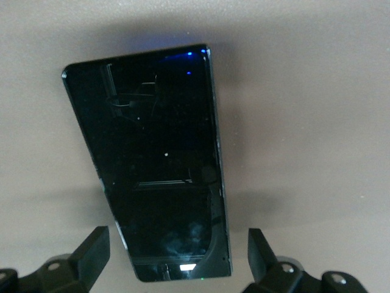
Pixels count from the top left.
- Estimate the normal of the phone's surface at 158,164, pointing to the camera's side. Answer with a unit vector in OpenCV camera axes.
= x=-0.02, y=0.46, z=-0.89
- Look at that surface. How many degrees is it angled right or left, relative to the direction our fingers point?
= 2° left.
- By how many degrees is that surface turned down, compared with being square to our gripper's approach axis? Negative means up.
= 21
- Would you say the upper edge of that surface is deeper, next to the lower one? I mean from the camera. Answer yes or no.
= No.
